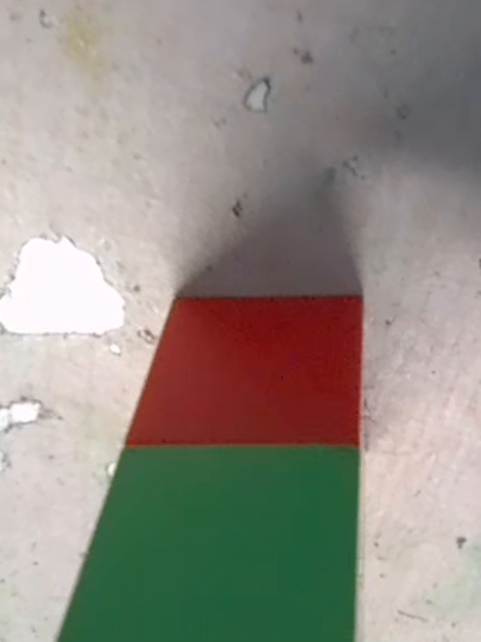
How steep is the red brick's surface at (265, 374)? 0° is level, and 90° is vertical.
88°

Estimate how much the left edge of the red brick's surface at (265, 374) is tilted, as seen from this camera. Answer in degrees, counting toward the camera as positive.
-3

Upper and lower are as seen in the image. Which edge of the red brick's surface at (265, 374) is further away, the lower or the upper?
the upper edge

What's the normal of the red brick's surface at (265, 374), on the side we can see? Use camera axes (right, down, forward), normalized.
x=-0.04, y=-0.88, z=-0.47

